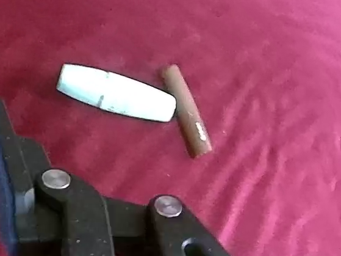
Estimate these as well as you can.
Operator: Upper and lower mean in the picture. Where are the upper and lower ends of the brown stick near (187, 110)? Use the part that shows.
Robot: (169, 65) and (202, 155)
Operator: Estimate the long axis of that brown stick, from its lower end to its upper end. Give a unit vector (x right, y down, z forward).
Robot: x=-0.37, y=-0.92, z=0.10
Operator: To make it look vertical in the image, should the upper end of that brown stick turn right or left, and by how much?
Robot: turn it 20° right
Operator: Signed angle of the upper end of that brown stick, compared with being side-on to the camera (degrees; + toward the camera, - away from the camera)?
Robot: -7
